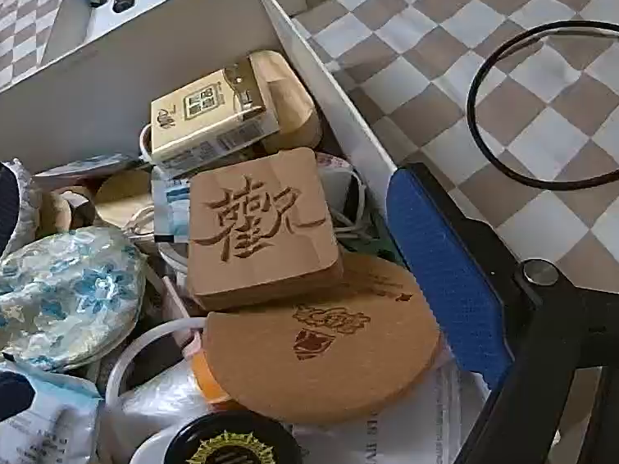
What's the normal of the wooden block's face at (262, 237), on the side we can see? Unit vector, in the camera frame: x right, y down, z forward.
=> [-0.19, -0.60, -0.78]
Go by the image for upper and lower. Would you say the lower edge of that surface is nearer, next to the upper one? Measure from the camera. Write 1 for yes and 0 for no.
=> 1
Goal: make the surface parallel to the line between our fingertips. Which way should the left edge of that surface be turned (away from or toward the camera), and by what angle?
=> Turn it toward the camera by 19 deg
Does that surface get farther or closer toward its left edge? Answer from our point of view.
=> Farther
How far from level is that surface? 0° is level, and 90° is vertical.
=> 12 deg
